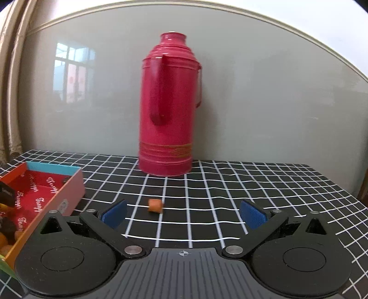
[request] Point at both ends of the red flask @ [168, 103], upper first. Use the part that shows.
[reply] [174, 32] and [164, 176]
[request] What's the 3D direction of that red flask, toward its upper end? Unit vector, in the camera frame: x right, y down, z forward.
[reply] (0.08, -0.94, -0.32)
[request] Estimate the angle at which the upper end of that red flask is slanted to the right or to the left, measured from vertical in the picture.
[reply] Right by 4°.
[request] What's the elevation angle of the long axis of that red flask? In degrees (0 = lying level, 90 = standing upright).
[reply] 89°.
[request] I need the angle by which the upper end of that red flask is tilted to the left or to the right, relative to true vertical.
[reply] 0°.
